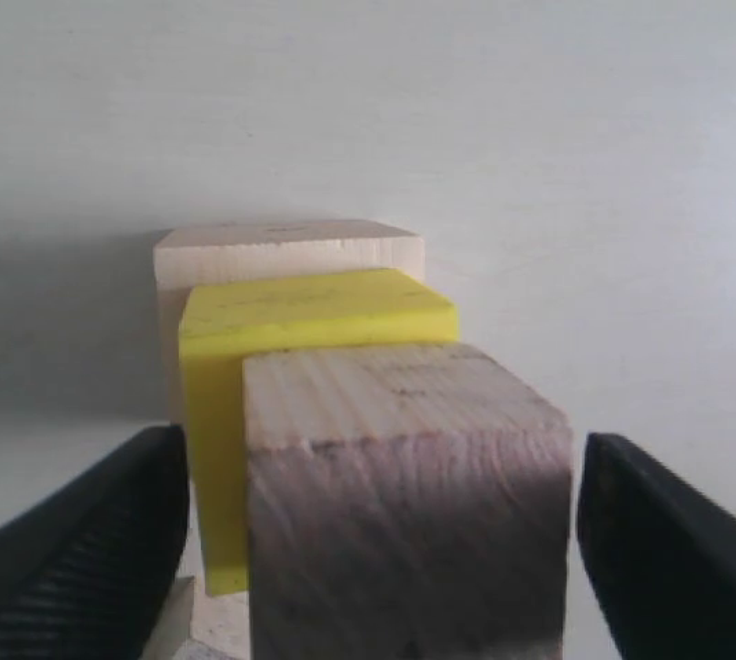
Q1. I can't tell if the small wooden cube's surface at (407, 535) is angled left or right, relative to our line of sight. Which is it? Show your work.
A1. Normal (right, down, forward): (0.19, 0.19, -0.96)
Result: Right.

